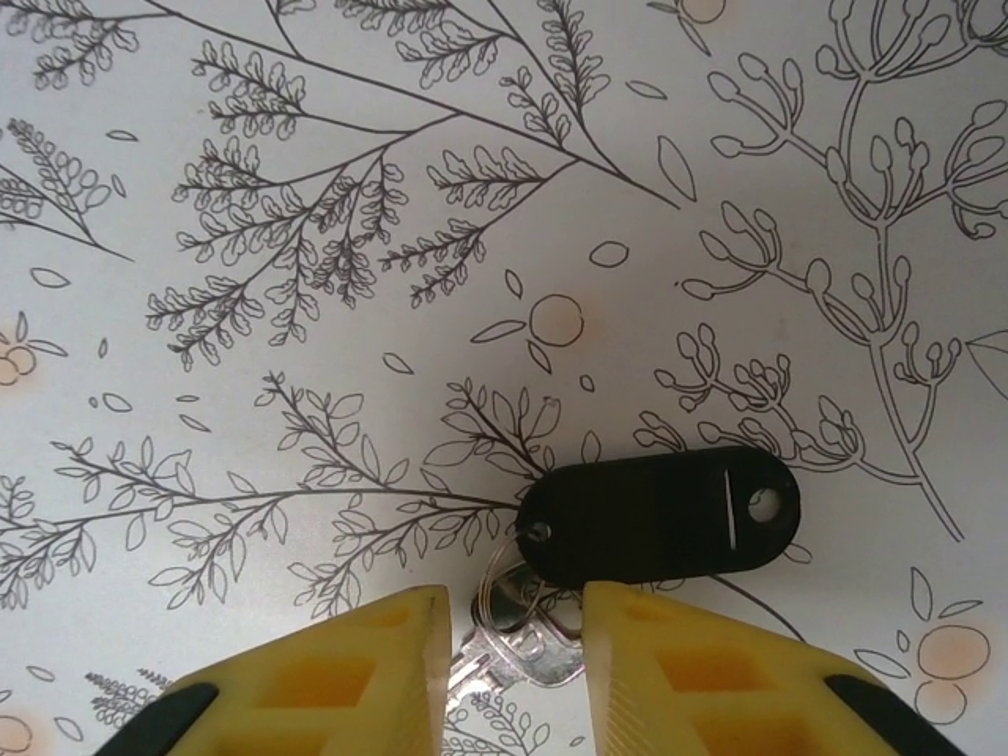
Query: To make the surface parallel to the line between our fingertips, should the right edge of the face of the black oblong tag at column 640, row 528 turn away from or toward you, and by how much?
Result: Turn it away from me by 1°.
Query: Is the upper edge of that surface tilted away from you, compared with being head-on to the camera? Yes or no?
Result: No.
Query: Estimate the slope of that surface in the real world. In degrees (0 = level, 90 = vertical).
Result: 1°.
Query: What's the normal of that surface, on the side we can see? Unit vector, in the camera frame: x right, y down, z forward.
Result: x=-0.02, y=0.13, z=-0.99
